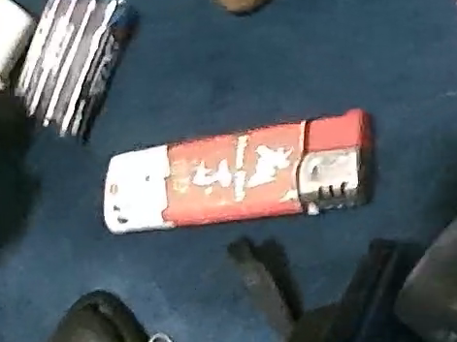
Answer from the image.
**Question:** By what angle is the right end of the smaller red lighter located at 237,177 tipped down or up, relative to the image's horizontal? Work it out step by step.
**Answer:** Ends: right 374,155; left 101,199
Result: 9° up

